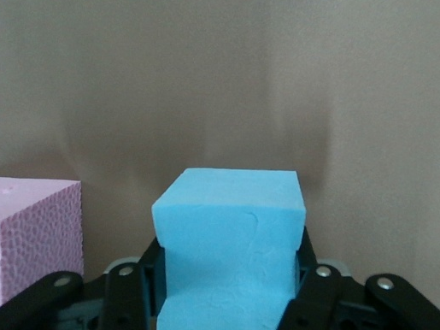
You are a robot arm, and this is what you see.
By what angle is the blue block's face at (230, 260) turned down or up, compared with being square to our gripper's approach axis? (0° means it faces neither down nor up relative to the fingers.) down by 3 deg
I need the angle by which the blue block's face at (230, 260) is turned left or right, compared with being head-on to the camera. left by 8 deg
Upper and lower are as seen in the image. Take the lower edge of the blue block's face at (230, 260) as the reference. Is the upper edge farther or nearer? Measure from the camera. nearer
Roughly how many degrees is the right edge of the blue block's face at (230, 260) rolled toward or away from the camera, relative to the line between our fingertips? toward by 3 deg
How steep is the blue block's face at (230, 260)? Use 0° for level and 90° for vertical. 2 deg
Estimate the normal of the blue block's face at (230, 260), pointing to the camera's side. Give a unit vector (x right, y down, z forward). (-0.15, 0.24, -0.96)
